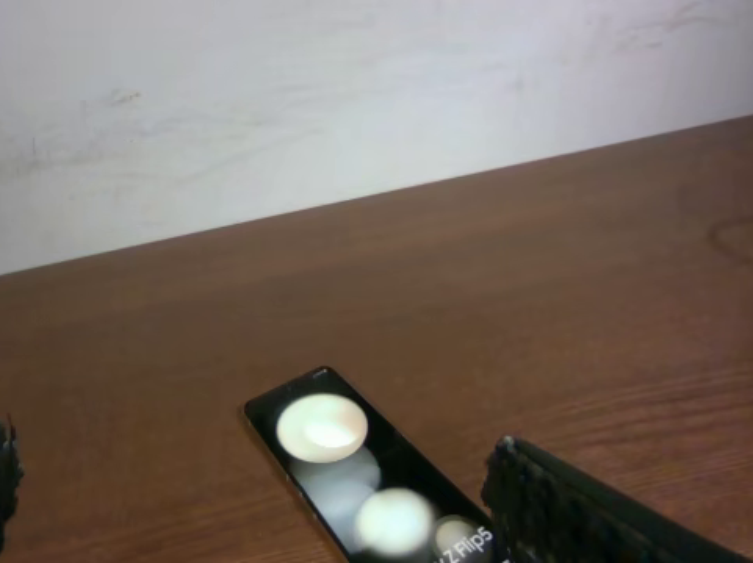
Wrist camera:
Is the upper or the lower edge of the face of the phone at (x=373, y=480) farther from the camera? upper
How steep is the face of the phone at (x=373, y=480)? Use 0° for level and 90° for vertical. 1 degree
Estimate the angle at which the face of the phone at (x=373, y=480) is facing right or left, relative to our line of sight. 3 degrees left
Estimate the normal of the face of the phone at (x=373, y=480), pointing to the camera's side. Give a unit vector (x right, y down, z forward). x=-0.06, y=-0.84, z=-0.53
